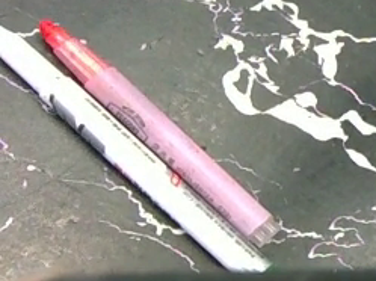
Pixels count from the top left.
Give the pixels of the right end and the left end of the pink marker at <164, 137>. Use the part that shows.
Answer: <272, 236> and <38, 23>
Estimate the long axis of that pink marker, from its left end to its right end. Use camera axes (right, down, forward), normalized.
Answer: (0.66, 0.72, -0.19)
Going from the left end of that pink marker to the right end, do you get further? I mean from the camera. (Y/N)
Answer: N
